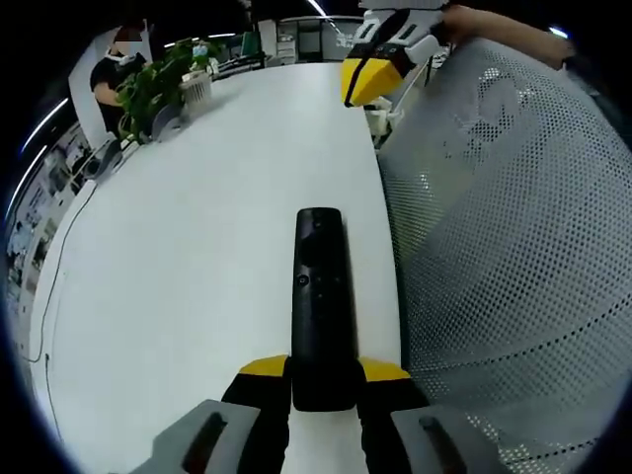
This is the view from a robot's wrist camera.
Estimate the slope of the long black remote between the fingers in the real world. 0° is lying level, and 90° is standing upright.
1 degree
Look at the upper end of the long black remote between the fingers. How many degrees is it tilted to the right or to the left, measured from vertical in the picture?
to the left by 2 degrees
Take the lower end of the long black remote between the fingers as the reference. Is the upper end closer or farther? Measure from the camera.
farther
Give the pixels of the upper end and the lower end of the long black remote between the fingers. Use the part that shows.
(318,208) and (326,411)
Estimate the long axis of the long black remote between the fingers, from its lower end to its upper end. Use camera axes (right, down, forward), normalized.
x=-0.02, y=-0.82, z=0.57
